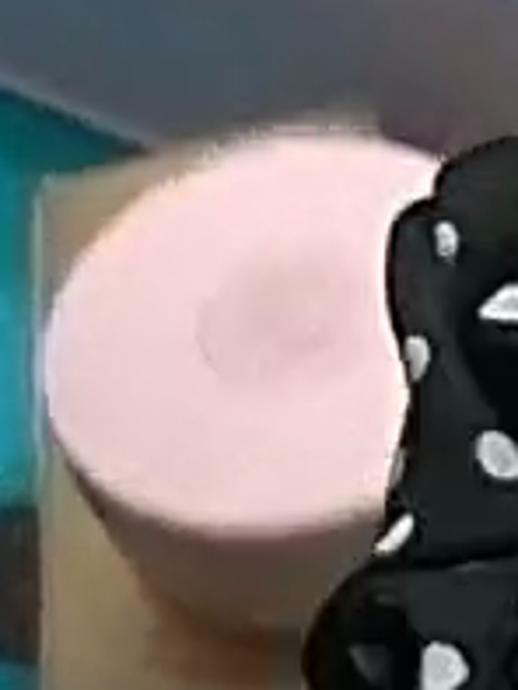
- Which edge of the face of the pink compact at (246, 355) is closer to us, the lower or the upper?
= lower
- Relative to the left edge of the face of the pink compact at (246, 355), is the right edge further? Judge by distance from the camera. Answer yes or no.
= no
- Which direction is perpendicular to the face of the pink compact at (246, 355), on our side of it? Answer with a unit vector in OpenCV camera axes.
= [-0.25, -0.62, -0.75]
